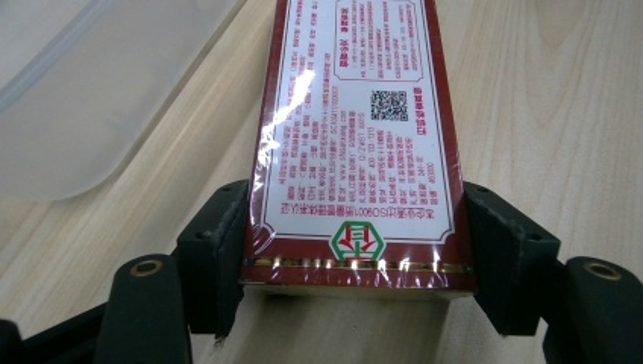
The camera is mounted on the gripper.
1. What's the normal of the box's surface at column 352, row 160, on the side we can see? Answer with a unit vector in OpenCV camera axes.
(0.00, -0.40, -0.92)
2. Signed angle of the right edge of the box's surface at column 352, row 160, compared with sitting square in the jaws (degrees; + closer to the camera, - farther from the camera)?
0
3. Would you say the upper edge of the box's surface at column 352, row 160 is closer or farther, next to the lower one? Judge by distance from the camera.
farther
